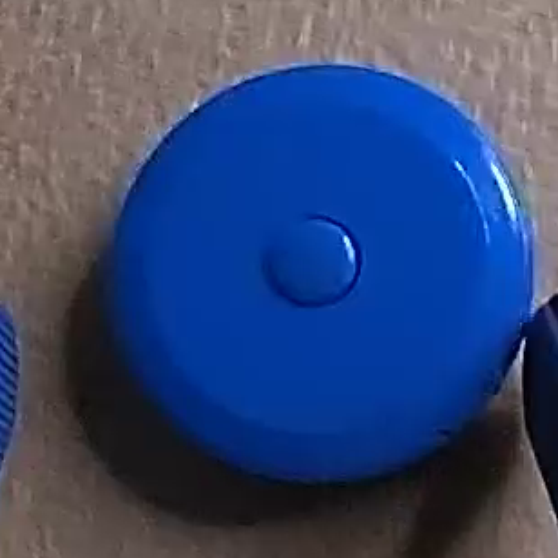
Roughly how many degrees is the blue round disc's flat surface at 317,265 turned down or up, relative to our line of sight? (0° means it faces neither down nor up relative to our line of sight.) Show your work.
Normal (right, down, forward): x=-0.15, y=-0.08, z=-0.99
Result: 5° up
